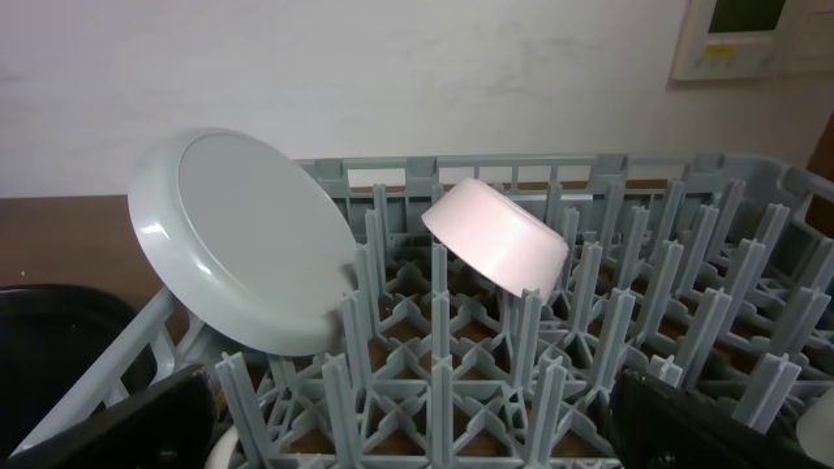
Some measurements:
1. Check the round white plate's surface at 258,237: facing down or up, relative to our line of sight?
up
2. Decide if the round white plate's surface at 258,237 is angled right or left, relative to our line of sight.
right
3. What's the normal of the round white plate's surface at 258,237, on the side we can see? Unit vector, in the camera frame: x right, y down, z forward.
(0.78, -0.52, -0.35)
